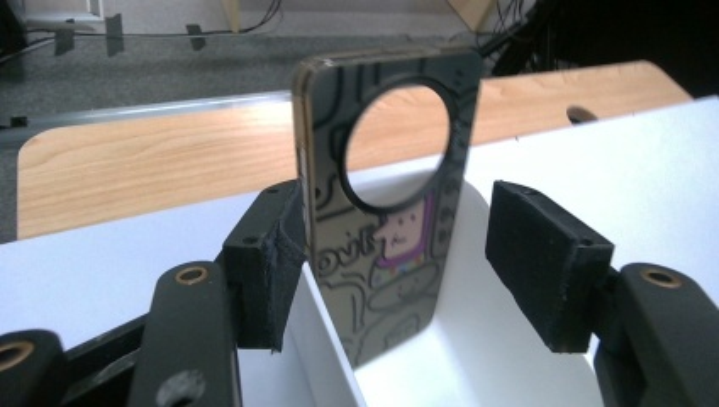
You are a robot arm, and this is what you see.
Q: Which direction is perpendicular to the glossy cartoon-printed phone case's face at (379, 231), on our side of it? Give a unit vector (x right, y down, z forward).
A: x=0.53, y=0.47, z=-0.71
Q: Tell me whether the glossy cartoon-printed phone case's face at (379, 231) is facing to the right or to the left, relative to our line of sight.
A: Right.
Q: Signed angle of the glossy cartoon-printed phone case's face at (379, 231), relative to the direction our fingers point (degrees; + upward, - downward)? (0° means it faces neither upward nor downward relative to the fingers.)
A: -15
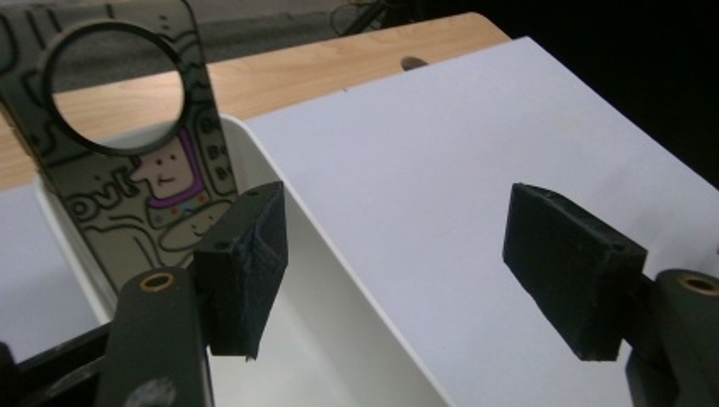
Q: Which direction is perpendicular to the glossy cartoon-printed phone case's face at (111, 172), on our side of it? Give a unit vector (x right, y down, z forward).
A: x=0.73, y=0.37, z=-0.57
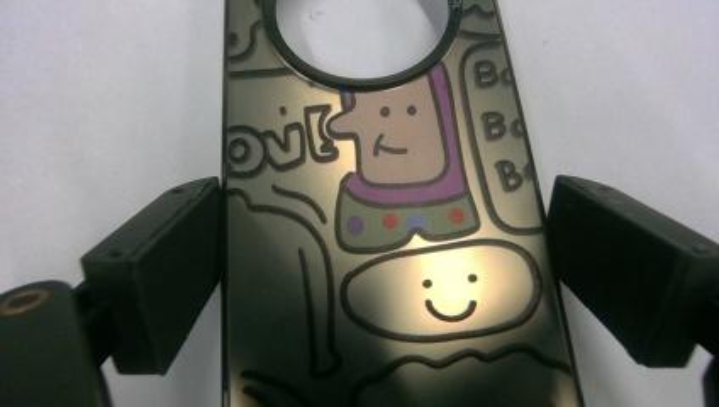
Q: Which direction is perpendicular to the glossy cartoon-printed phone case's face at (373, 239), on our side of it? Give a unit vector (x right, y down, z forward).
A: x=0.03, y=-0.25, z=-0.97
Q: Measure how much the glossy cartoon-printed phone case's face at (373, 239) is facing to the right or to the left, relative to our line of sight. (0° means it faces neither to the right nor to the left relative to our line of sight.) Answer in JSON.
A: {"direction": "right", "degrees": 4}
